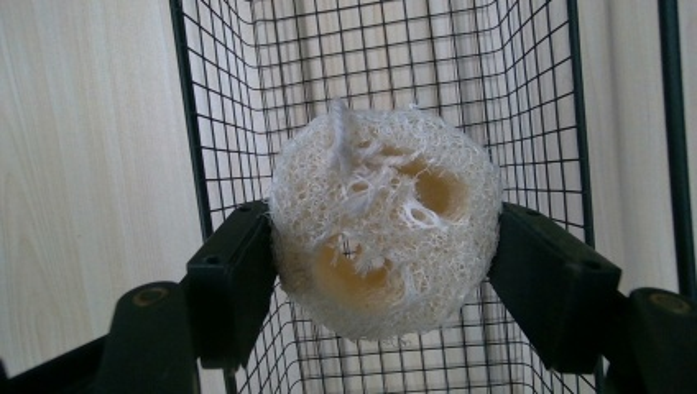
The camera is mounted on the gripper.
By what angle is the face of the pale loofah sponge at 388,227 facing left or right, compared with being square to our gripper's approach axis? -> 0°
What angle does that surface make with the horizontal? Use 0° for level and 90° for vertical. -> 8°
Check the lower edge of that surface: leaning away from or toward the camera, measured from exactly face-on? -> away
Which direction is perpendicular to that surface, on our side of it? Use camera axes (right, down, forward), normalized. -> (0.01, 0.18, -0.98)
